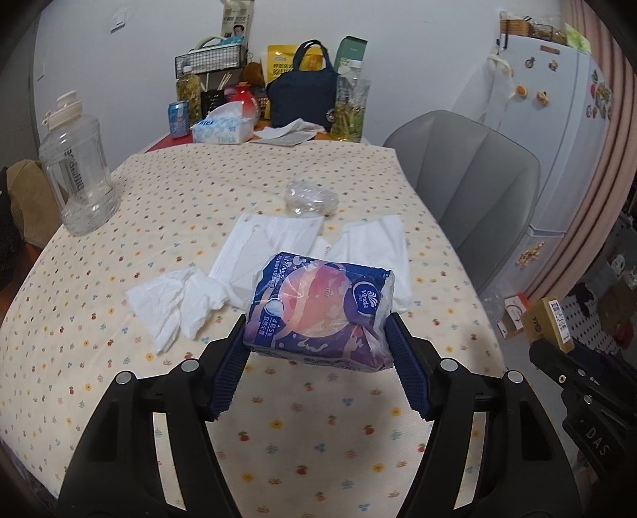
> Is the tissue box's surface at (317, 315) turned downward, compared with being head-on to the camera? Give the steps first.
Normal (right, down, forward): x=0.00, y=-0.56, z=-0.83
Result: no
